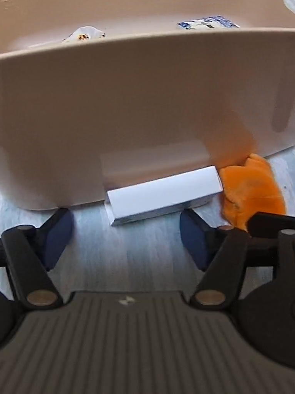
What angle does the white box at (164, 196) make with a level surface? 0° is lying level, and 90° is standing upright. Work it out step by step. Ends: right (221, 180); left (106, 211)
Axis, left to right (right, down, forward): (0.95, -0.24, 0.19)
Up: (0.13, -0.39, -0.91)
Result: 3 degrees.
